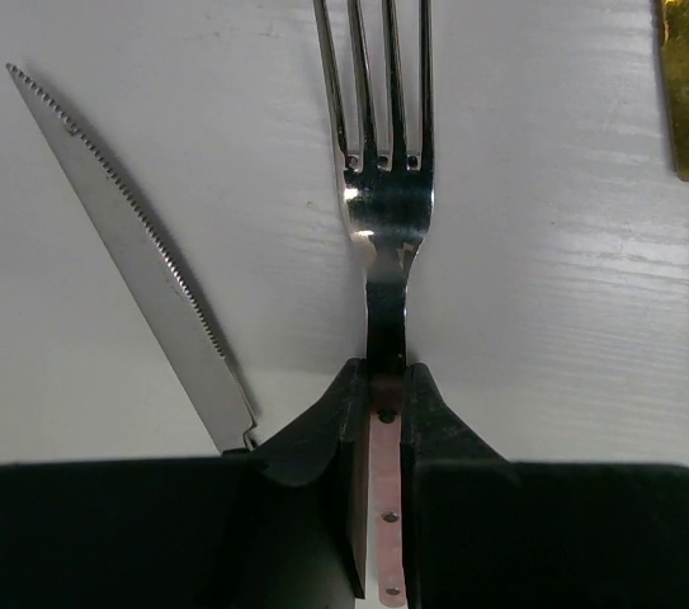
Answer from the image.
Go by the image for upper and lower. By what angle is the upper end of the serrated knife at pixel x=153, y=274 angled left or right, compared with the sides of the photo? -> 30 deg left
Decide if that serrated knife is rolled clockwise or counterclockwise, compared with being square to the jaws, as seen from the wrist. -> Counterclockwise
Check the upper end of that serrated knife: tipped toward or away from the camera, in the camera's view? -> Toward
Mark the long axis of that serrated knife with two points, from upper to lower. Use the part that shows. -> x=29, y=57 and x=252, y=447
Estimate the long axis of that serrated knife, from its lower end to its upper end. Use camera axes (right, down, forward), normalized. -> (-0.31, -0.85, -0.43)
